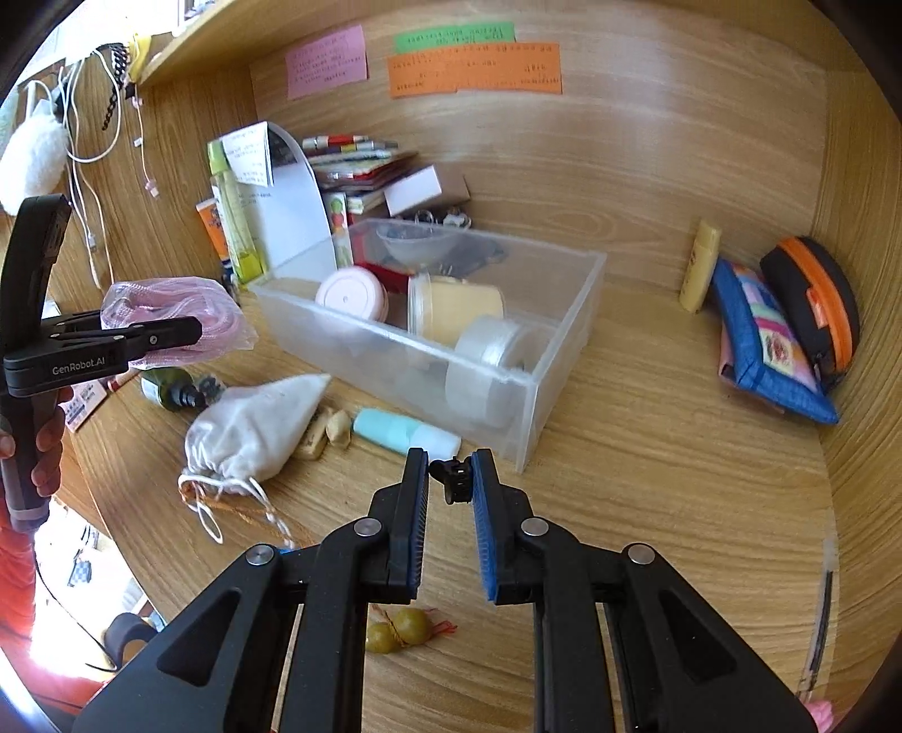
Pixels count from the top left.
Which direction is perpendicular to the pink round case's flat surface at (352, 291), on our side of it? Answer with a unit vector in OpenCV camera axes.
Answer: x=-0.08, y=-0.12, z=-0.99
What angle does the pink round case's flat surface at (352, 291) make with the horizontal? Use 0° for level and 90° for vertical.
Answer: 41 degrees
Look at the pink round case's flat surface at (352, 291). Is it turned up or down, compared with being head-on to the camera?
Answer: up
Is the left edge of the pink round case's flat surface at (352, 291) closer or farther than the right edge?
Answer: farther
